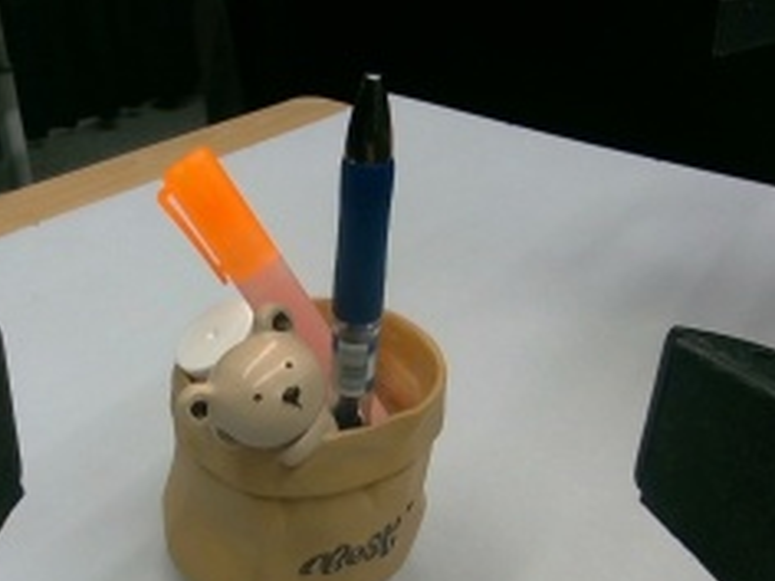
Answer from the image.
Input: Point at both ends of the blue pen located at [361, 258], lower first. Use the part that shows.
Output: [348, 428] and [374, 73]
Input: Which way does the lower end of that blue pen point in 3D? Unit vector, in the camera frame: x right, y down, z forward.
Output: x=-0.08, y=0.87, z=0.48
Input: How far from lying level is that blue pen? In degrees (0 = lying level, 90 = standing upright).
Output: 88 deg
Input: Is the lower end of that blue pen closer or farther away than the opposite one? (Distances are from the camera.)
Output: farther away
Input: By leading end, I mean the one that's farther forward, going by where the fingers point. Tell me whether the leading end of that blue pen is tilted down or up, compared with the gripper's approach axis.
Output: down
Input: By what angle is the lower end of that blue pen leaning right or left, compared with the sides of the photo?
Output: left by 4 deg
